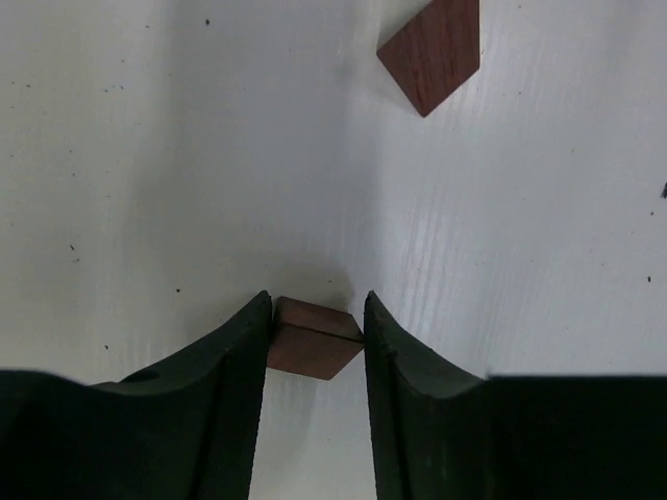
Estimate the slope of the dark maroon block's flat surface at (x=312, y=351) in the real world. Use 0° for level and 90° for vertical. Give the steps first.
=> Normal (right, down, forward): (0.02, 0.62, -0.79)
Up: (0.20, 0.19, -0.96)
Result: 29°
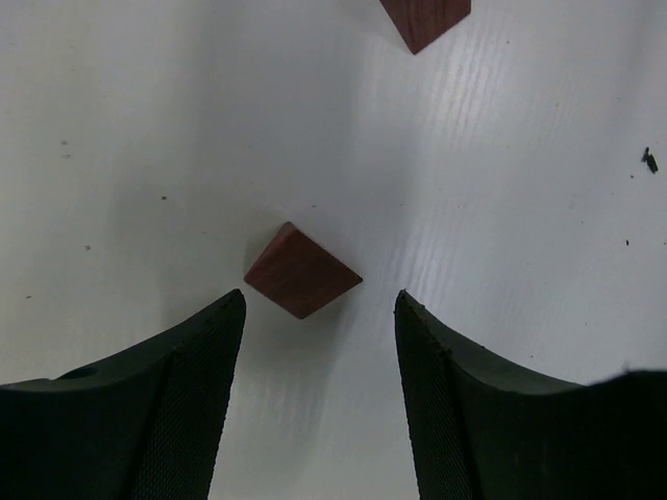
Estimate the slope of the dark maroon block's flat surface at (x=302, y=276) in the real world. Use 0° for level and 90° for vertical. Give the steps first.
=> Normal (right, down, forward): (-0.07, 0.53, -0.84)
Up: (0.20, 0.15, -0.97)
Result: 28°
